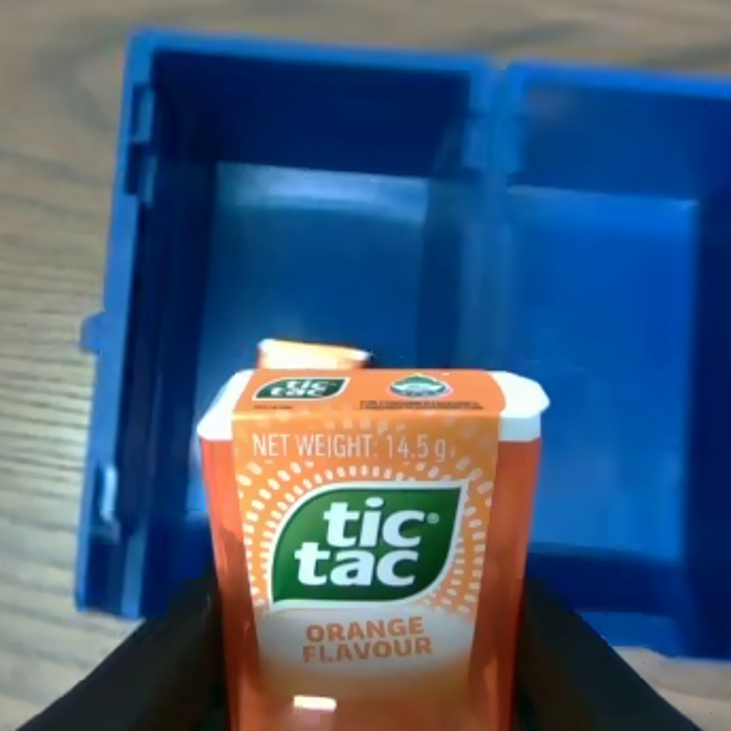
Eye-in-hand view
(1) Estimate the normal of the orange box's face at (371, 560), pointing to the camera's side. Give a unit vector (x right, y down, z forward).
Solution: [0.00, 0.17, -0.99]
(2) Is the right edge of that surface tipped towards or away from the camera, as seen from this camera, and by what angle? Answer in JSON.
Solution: {"direction": "away", "degrees": 1}
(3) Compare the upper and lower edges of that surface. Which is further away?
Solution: lower
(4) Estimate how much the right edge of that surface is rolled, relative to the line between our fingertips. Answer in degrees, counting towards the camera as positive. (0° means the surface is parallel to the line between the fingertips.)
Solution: -3
